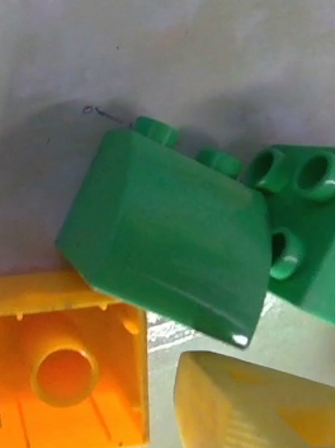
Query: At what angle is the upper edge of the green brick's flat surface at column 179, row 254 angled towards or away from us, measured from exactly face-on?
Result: 3° towards.
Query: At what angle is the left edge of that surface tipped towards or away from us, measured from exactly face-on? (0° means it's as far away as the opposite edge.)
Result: 28° towards.
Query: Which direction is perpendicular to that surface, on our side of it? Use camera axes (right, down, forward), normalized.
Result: (0.45, 0.00, -0.89)
